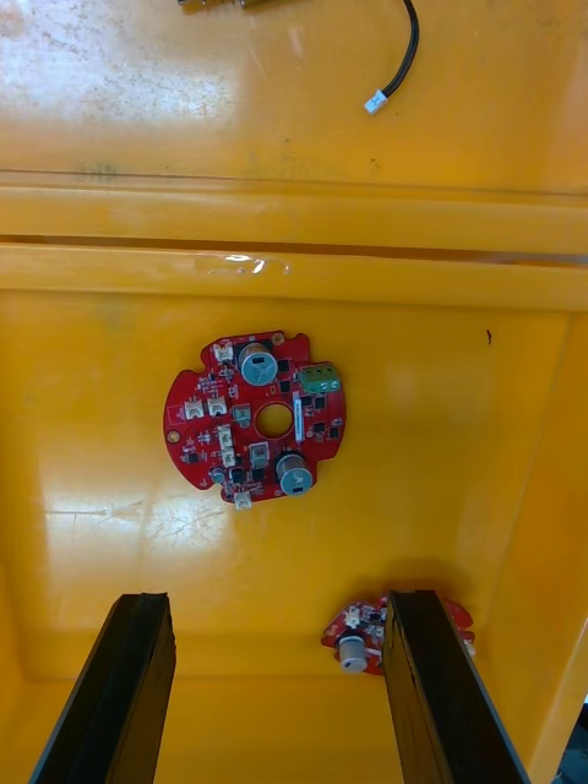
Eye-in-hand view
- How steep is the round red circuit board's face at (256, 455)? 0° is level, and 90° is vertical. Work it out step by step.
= Normal (right, down, forward): [0.23, 0.37, -0.90]
Up: [0.06, 0.39, -0.92]
Result: 10°
